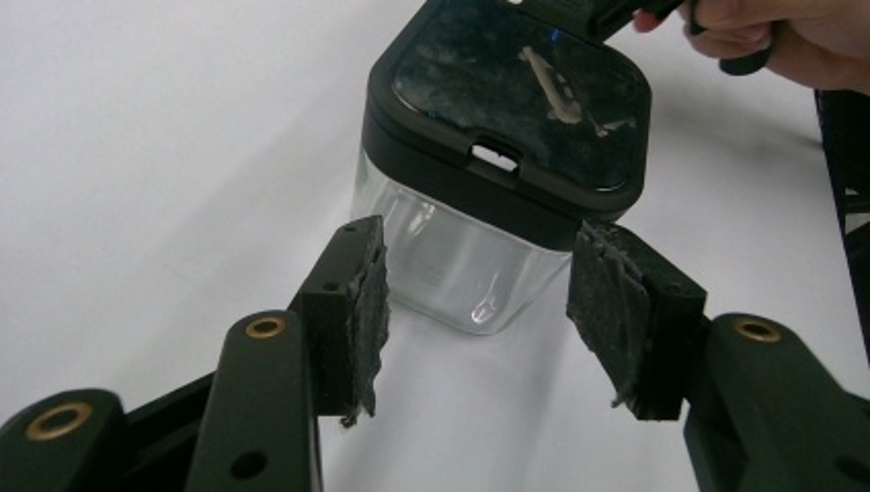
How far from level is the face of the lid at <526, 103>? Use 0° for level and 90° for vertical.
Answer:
2 degrees
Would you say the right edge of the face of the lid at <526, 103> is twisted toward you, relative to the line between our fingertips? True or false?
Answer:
false
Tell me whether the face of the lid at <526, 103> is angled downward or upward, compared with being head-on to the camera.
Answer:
up
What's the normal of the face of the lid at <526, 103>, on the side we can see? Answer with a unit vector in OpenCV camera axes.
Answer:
x=0.21, y=-0.50, z=-0.84
